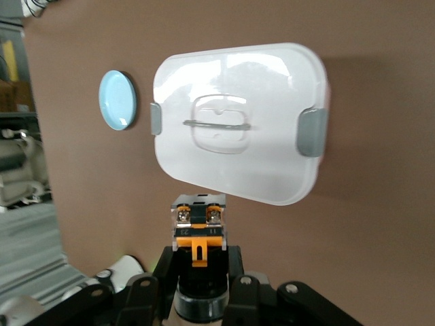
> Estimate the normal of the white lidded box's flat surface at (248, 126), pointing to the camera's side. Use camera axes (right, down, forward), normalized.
(-0.61, 0.19, -0.77)
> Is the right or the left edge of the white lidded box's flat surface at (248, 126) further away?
left
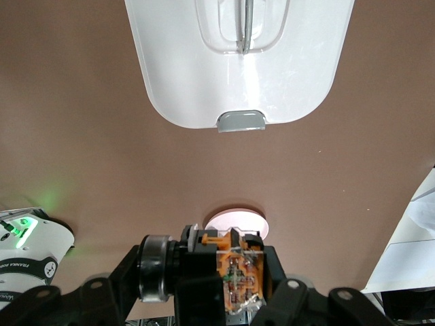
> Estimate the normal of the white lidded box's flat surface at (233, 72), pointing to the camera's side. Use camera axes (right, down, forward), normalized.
(0.06, 0.63, -0.78)
